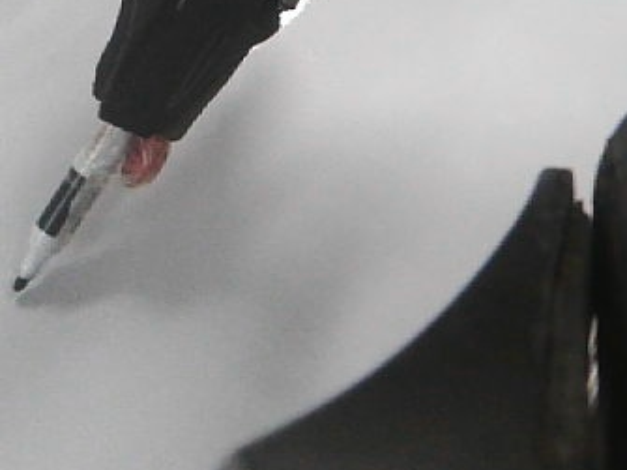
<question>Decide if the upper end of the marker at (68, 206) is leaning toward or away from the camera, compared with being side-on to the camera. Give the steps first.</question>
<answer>Ends: upper (119, 128); lower (13, 290)
Axis, lower to upper (right, down, forward): [0.48, -0.65, -0.59]
Result: Toward.</answer>
